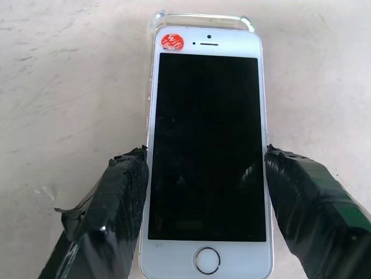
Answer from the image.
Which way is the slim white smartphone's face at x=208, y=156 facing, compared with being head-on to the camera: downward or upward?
upward
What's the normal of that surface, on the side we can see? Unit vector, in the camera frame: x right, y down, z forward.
x=0.07, y=-0.26, z=-0.96
